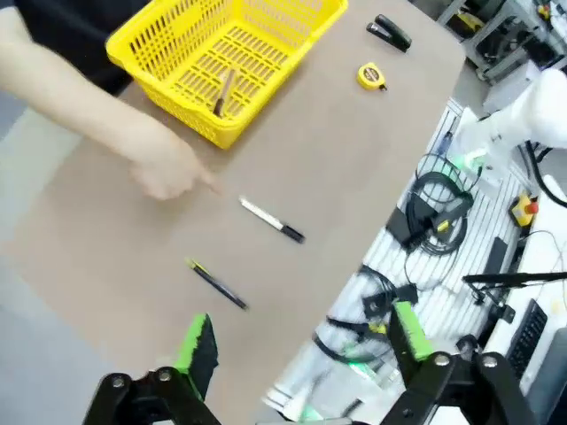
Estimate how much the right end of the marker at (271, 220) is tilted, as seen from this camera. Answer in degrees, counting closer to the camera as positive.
-1
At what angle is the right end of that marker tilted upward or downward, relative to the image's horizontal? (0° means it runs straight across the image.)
downward by 32 deg
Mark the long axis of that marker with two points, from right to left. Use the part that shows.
(303, 240) and (238, 199)
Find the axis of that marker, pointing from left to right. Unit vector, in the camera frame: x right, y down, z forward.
x=0.84, y=0.54, z=0.03
